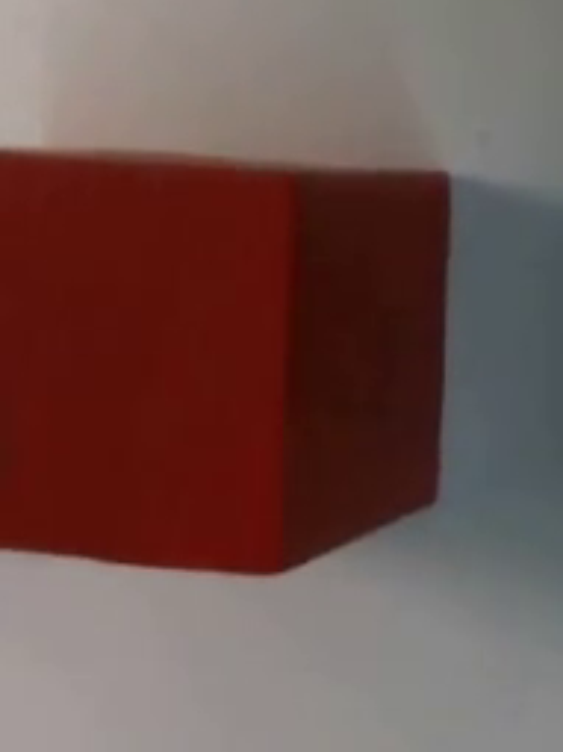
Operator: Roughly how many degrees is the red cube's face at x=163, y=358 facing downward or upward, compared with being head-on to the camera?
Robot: Down by 4°.
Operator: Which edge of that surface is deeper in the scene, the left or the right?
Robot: Left.
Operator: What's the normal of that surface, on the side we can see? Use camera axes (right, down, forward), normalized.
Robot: (-0.44, 0.08, -0.90)
